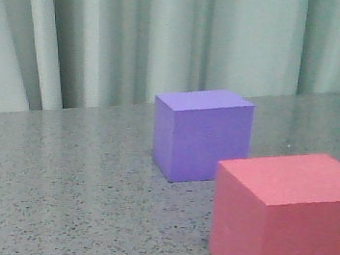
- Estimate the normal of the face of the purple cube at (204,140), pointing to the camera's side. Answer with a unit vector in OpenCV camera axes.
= [0.24, 0.28, -0.93]
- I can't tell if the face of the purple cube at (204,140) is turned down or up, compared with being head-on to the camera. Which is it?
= Down
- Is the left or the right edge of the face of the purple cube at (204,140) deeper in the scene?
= Right
